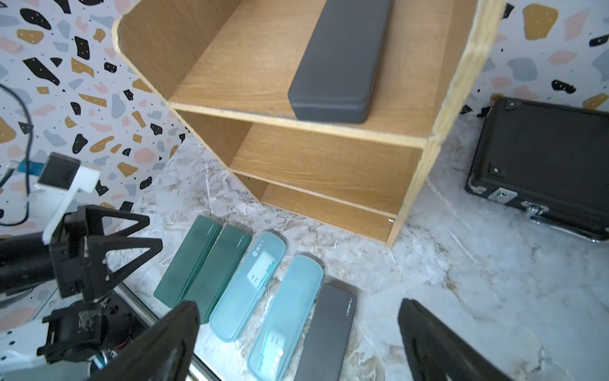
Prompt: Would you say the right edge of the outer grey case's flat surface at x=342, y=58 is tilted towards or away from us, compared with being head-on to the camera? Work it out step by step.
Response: Normal (right, down, forward): [-0.23, -0.44, -0.87]
Result: towards

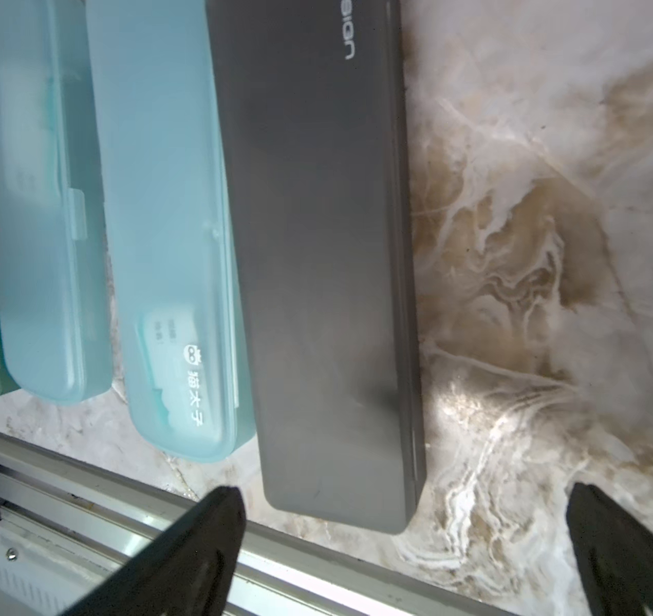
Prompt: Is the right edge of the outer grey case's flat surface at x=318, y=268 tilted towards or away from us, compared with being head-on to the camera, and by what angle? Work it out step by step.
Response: Normal (right, down, forward): [-0.53, 0.16, -0.83]
Result: towards by 33°

